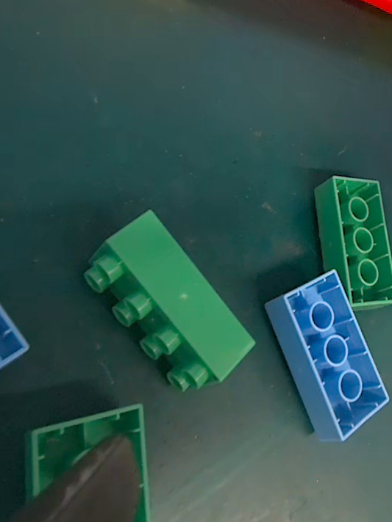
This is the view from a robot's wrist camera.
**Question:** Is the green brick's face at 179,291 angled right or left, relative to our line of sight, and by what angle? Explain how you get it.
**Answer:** Normal (right, down, forward): x=0.36, y=-0.24, z=-0.90
Result: right by 20°

